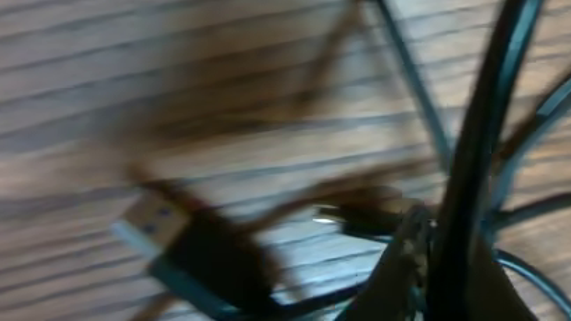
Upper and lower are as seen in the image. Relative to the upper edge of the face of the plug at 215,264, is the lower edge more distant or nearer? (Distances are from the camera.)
Nearer
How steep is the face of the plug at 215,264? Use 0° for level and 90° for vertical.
70°
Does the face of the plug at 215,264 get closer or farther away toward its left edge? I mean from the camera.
Closer
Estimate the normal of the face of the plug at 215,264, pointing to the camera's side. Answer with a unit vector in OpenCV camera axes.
(0.69, -0.51, -0.52)
